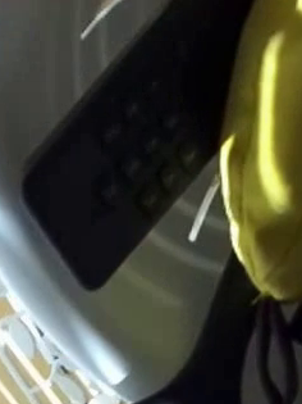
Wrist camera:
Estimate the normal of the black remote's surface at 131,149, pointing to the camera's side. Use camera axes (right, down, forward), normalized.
[0.59, 0.11, -0.80]

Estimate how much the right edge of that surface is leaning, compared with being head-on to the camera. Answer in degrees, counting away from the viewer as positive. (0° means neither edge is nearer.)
35

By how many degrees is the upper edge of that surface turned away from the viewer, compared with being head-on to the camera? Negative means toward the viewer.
-5

